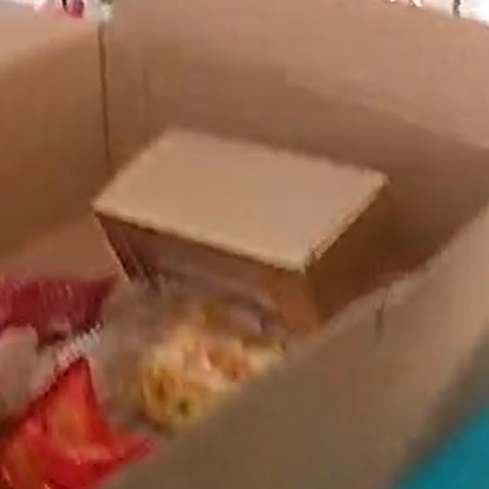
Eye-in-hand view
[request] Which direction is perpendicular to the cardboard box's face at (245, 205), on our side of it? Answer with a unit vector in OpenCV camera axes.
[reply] (-0.32, -0.72, -0.61)
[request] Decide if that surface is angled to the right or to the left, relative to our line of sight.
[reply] Left
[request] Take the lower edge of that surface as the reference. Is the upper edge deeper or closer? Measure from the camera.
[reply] Deeper
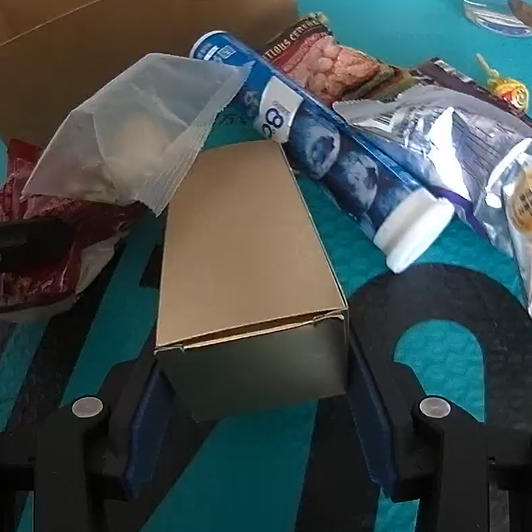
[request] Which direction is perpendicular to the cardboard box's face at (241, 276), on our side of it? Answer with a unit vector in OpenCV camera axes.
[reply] (-0.17, -0.69, -0.71)
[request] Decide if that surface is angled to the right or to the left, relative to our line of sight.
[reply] Left
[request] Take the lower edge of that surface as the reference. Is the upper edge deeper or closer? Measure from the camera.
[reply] Deeper
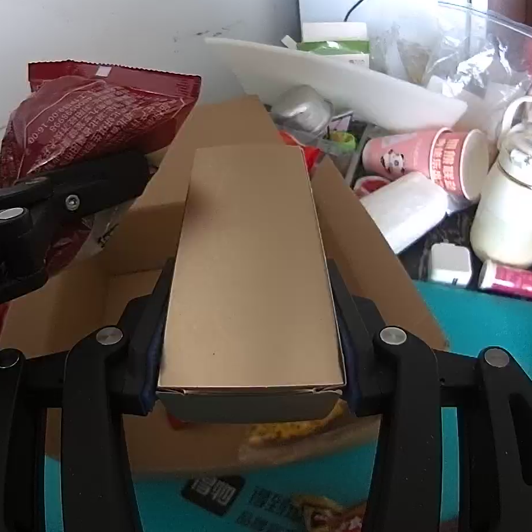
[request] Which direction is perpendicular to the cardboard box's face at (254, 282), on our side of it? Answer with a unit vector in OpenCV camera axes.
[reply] (-0.02, -0.59, -0.81)
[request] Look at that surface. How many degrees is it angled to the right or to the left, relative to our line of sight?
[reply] Left by 3°
